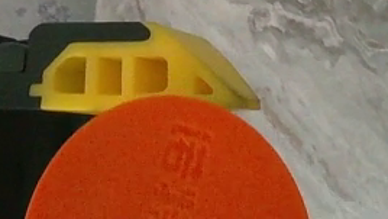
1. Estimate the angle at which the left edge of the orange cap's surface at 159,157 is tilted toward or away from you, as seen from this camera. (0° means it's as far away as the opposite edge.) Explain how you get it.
Normal (right, down, forward): [-0.02, 0.01, -1.00]
Result: Away from me by 4 degrees.
